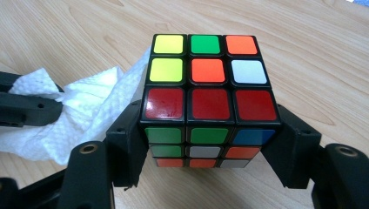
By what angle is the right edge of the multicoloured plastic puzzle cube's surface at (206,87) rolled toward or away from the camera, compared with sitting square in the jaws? 0 deg
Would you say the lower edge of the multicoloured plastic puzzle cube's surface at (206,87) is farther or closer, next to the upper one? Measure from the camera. Closer
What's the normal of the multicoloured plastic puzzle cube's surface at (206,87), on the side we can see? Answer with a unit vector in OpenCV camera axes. x=0.01, y=-0.50, z=-0.86
